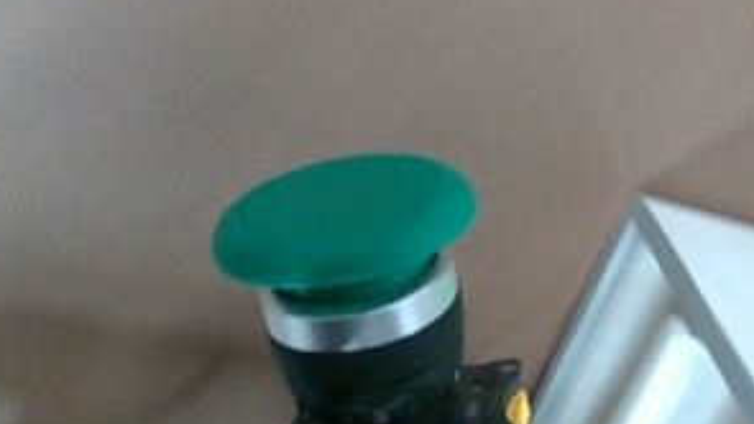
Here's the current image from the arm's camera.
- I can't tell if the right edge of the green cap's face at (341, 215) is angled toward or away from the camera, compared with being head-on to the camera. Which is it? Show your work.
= Normal (right, down, forward): [-0.18, -0.87, -0.46]
Result: toward the camera
